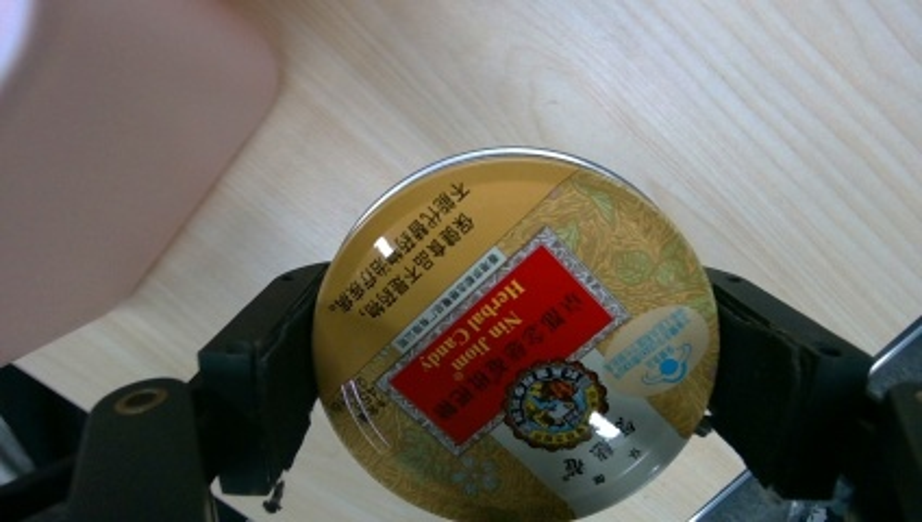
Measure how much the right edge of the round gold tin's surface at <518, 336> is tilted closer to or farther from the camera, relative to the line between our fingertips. Closer to the camera by 3 degrees.
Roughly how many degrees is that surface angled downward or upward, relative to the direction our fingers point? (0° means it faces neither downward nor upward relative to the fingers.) Upward by 4 degrees.
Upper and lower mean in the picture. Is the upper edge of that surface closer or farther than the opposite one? Closer.
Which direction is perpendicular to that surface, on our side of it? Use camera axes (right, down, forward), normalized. (-0.04, 0.24, -0.97)
